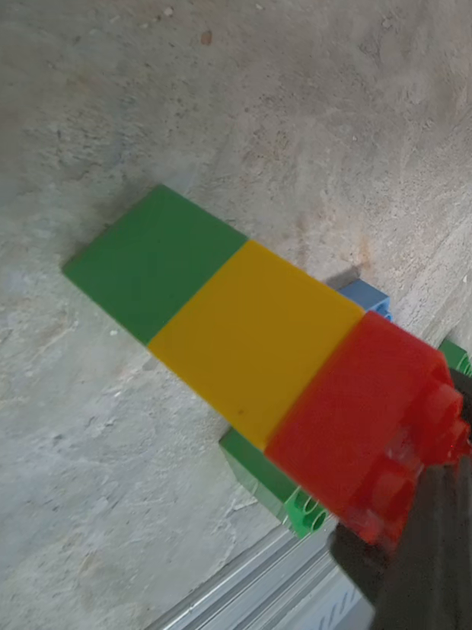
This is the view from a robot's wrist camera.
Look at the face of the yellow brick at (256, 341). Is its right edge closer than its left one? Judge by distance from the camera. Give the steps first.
Normal (right, down, forward): x=-0.48, y=-0.36, z=-0.80
Result: Yes
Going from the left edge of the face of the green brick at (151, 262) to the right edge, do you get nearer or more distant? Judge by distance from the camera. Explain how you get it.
Normal (right, down, forward): x=-0.46, y=-0.42, z=-0.79
Result: Nearer
